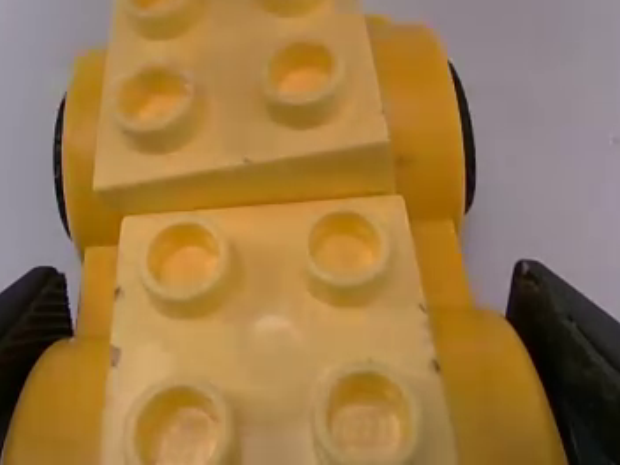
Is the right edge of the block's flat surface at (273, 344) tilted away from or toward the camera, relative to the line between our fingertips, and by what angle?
toward by 5°
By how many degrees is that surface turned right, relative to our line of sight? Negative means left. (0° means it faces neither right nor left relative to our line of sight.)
-7
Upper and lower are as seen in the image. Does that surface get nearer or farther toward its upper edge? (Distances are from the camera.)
farther
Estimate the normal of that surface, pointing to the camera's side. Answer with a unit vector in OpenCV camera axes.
[-0.07, -0.43, -0.90]
